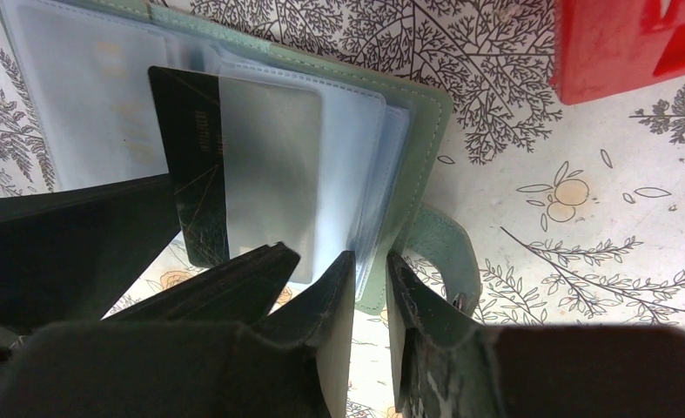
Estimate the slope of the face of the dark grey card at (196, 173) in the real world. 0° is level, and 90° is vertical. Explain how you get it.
Normal (right, down, forward): (-0.12, 0.56, -0.82)
Up: (-0.32, 0.53, -0.79)
Result: 12°
